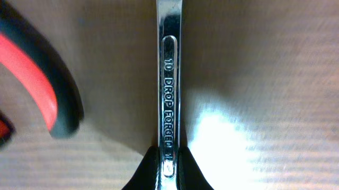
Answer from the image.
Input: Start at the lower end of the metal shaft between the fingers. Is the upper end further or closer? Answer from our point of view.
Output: Closer.
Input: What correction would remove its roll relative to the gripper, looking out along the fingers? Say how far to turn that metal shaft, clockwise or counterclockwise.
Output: Turn it clockwise by 1°.
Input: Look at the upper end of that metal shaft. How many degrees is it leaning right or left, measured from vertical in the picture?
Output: 0°.
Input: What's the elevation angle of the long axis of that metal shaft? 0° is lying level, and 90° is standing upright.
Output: 4°.
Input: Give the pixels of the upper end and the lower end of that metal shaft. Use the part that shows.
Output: (168, 0) and (169, 189)
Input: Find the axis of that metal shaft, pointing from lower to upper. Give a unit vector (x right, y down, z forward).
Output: [0.00, -0.95, -0.31]
